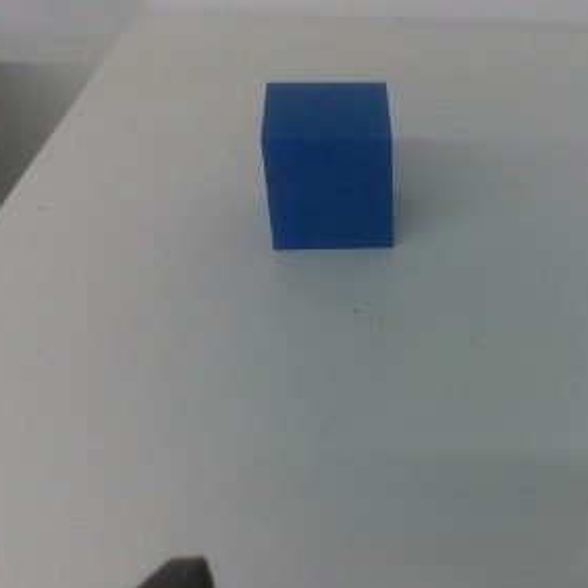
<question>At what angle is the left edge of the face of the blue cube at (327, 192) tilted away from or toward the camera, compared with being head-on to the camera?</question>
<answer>away from the camera by 3°</answer>
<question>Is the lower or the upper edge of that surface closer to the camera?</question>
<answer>the upper edge</answer>
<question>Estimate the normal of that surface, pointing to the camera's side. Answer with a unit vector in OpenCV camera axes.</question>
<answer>x=-0.07, y=0.60, z=-0.80</answer>
